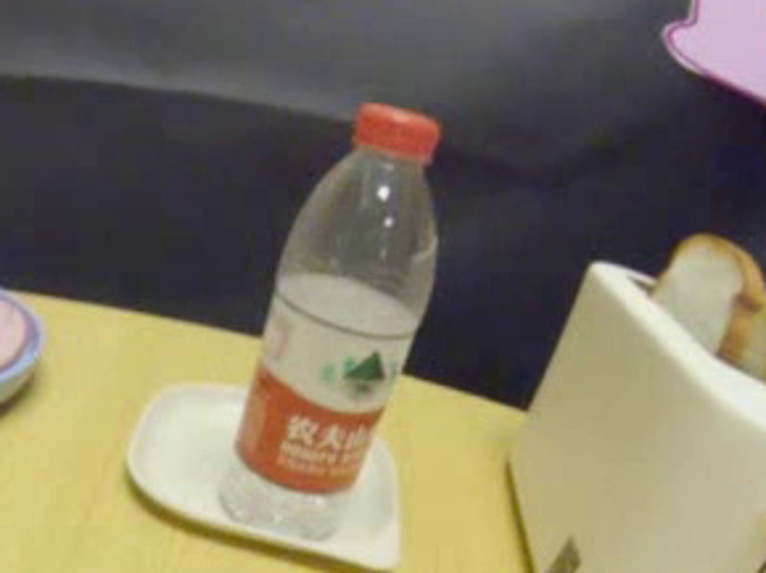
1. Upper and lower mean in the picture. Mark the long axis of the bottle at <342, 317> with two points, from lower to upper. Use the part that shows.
<271, 531> and <396, 108>
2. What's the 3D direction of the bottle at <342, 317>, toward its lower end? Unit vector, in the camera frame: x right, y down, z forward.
[-0.28, 0.94, 0.21]
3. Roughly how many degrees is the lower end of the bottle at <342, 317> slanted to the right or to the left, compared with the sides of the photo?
17° to the left
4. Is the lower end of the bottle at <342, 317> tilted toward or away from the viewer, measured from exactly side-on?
away from the viewer
